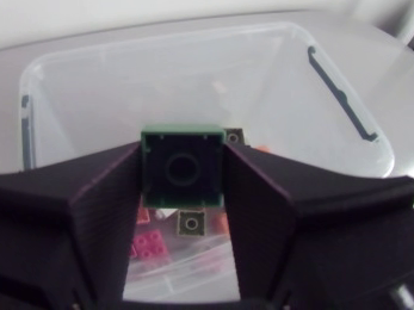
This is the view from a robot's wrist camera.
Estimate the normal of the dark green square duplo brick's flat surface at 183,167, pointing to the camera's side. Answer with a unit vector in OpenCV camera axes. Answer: x=0.07, y=0.26, z=-0.96
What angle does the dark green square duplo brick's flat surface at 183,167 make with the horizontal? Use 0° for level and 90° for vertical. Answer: 41°
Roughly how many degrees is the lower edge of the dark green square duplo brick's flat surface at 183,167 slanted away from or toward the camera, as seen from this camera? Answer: 18° away
